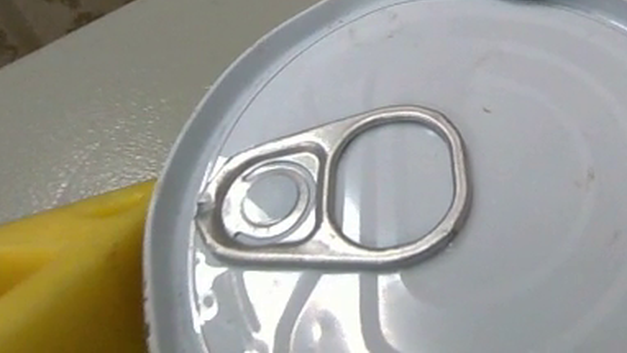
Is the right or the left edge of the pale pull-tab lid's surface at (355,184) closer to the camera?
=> the right edge
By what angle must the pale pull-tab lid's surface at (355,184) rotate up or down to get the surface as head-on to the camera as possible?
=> turn it down by 27°
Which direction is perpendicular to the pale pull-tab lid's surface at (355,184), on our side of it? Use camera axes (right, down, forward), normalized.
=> x=-0.22, y=-0.46, z=-0.86
